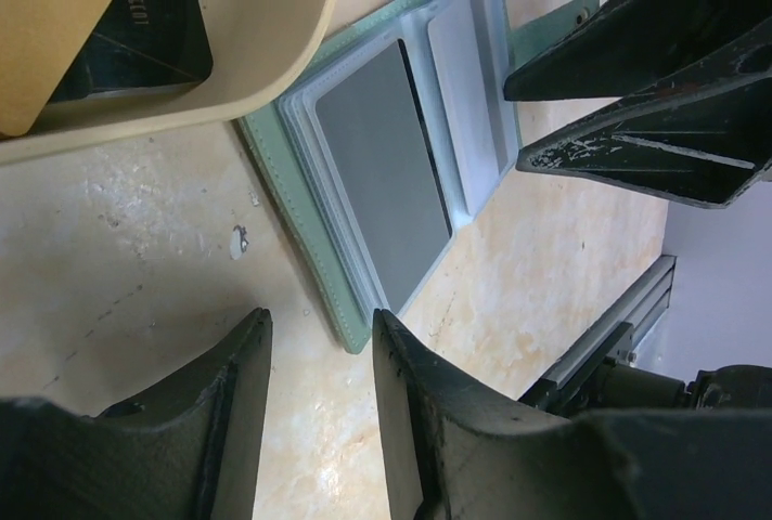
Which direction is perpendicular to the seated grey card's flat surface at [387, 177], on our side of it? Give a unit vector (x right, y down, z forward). (0.81, 0.11, -0.57)
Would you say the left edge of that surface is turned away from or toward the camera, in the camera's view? toward
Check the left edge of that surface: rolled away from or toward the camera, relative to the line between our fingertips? toward
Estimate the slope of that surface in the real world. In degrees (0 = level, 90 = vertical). 5 degrees
